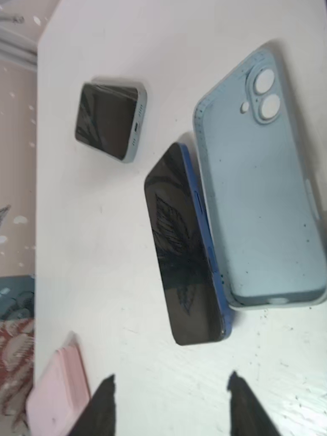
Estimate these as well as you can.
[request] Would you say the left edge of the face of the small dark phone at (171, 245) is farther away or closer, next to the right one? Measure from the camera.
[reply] farther away
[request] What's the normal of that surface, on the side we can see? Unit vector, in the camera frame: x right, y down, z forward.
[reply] (-0.82, 0.00, -0.57)
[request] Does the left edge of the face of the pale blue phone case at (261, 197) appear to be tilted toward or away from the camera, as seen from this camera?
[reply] away
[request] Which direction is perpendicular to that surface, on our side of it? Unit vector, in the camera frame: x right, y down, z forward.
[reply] (-0.78, -0.05, -0.63)
